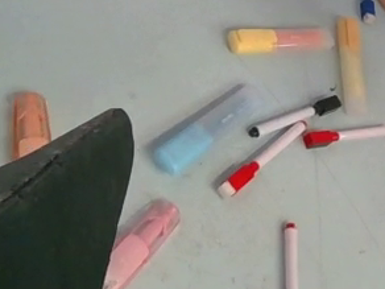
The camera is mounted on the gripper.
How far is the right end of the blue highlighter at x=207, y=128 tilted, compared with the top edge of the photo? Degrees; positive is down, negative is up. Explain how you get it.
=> Ends: right x=255, y=91; left x=157, y=166
Result: -37
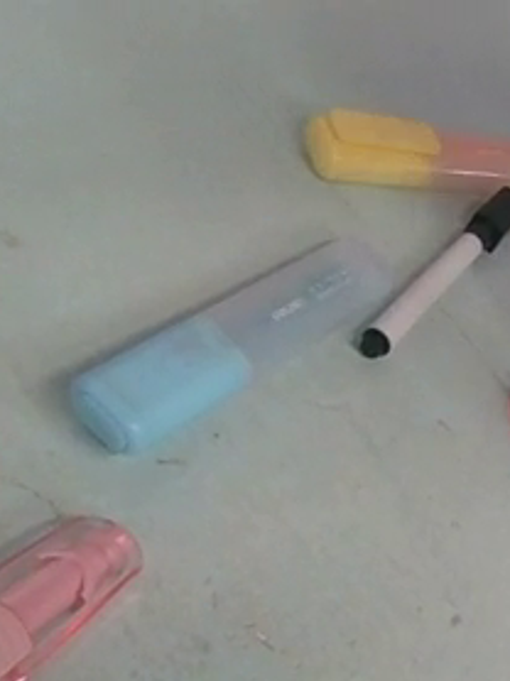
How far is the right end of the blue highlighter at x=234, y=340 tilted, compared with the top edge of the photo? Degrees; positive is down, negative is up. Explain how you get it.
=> Ends: right x=379, y=257; left x=84, y=426
Result: -30
